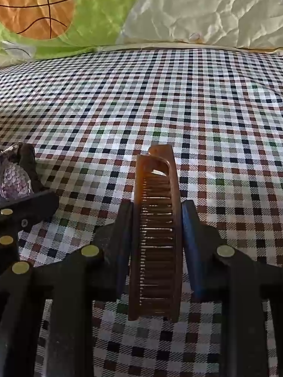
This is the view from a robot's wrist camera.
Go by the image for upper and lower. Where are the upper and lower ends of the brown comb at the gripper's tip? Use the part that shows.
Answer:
(159, 144) and (155, 321)
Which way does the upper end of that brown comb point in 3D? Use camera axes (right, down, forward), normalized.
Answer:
x=0.06, y=-0.87, z=0.48
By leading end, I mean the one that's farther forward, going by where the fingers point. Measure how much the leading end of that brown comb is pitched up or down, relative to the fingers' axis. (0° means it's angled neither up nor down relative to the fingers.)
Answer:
36 degrees up.
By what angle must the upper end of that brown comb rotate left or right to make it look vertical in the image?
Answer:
Turn it 1 degree left.
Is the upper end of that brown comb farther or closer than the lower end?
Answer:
Farther.
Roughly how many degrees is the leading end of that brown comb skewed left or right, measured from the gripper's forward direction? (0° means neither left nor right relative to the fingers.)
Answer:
2 degrees right.
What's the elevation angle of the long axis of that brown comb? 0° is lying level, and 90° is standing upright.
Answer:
6 degrees.
